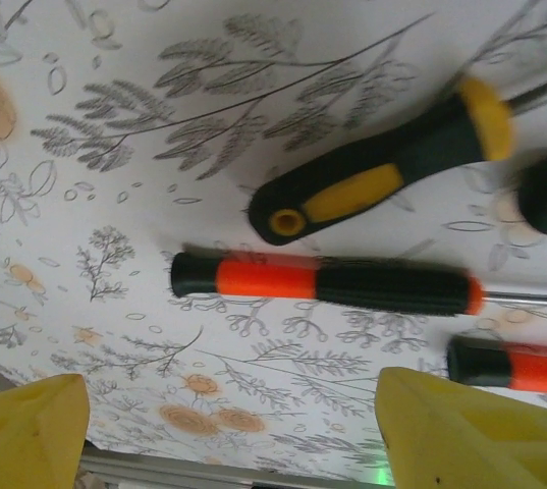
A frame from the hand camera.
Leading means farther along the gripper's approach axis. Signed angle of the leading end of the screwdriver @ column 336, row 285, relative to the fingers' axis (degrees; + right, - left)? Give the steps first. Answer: Ends: left column 170, row 273; right column 546, row 300
Axis, right to left (right, down, forward): [-0.98, -0.04, 0.19]
Fingers: [-0.11, -0.43, 0.89]
Result: -73
